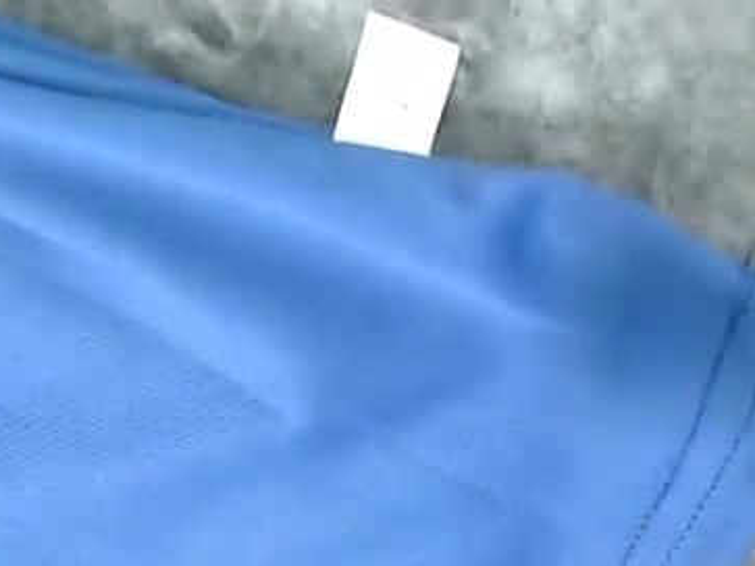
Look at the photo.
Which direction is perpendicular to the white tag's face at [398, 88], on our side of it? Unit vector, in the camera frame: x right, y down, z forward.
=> [-0.10, 0.28, -0.95]
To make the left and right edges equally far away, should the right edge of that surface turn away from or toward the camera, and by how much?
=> turn it away from the camera by 5 deg
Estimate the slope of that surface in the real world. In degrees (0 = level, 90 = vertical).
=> 1 deg
